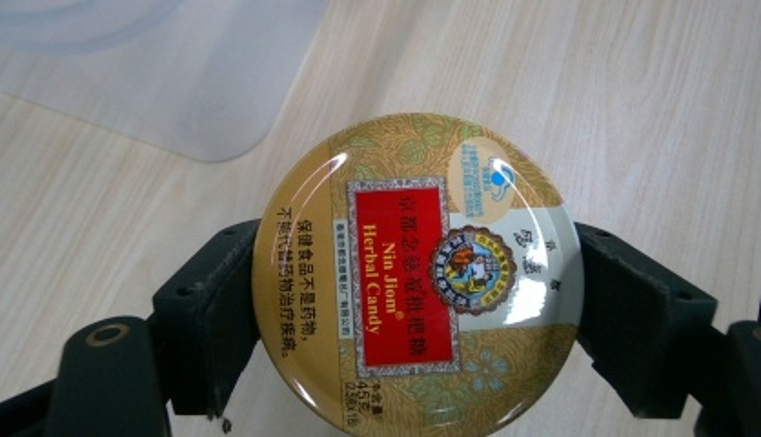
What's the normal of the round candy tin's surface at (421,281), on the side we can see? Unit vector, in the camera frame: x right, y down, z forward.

x=0.01, y=-0.09, z=-1.00

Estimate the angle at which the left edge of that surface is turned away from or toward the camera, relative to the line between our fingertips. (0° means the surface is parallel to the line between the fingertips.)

0°.

